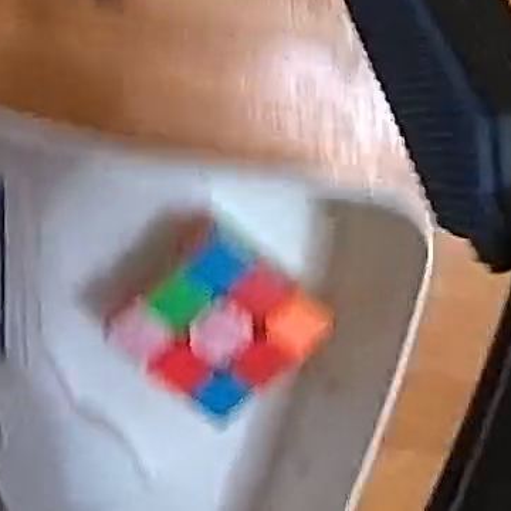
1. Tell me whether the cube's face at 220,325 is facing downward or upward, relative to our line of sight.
Downward
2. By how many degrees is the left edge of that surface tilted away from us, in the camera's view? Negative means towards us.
-3
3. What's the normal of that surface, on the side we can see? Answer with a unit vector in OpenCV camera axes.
(0.09, 0.22, -0.97)
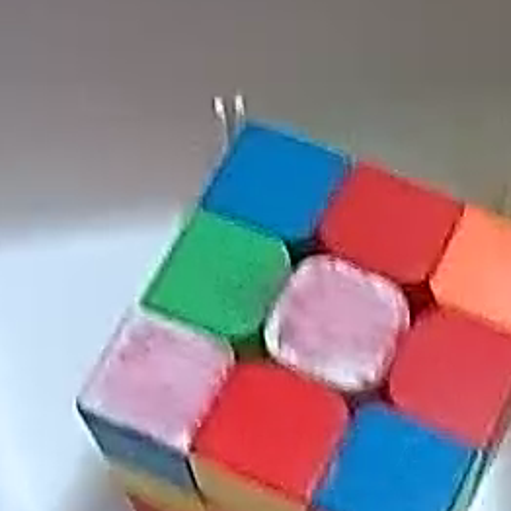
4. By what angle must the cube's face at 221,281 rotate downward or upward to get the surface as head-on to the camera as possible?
Turn it downward by 27°
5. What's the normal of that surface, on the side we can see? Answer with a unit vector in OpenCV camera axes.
(-0.07, -0.48, -0.88)
